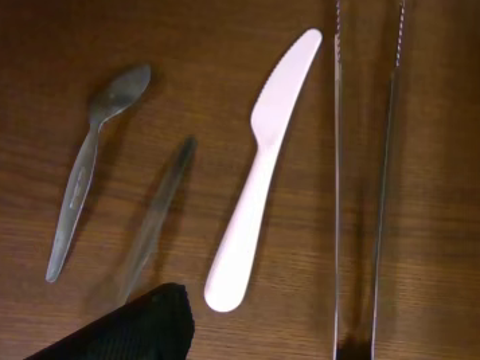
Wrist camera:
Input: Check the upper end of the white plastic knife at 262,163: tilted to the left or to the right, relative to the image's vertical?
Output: Right
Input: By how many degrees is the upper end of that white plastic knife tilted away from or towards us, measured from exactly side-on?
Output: 7° away
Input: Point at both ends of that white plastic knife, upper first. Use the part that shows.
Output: 301,24 and 221,311
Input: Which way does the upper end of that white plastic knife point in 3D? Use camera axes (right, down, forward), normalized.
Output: x=0.25, y=-0.96, z=0.07
